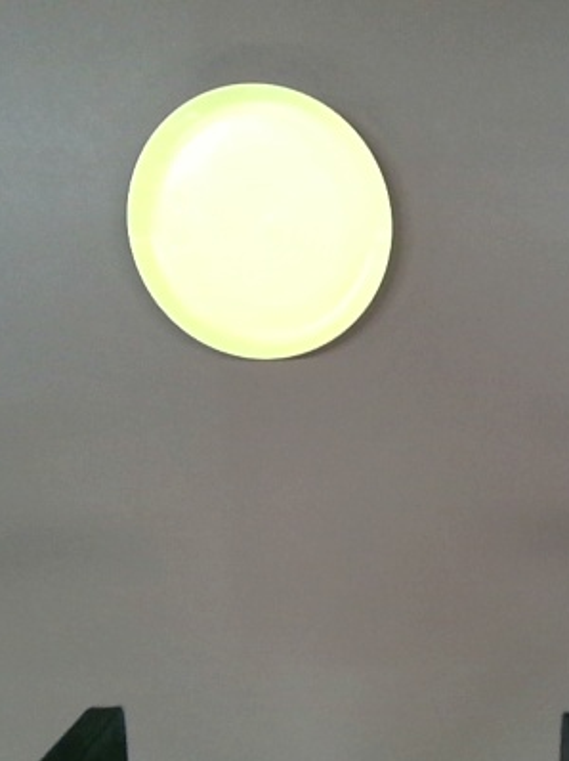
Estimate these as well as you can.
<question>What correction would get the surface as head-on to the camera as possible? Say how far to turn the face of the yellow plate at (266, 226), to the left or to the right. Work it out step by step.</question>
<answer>Normal (right, down, forward): [-0.14, 0.19, -0.97]
Result: turn it right by 9 degrees</answer>
